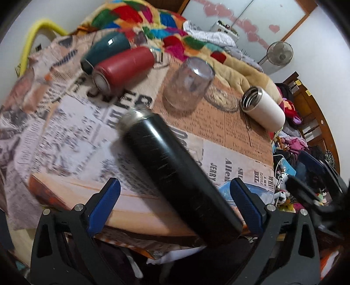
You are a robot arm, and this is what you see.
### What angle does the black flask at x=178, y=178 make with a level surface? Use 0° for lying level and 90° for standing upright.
0°

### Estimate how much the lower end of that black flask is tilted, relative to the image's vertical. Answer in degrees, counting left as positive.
-37

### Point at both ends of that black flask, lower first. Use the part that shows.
x=230, y=243 and x=130, y=109

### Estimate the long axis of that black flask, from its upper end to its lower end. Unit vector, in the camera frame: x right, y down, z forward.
x=0.59, y=0.80, z=-0.10

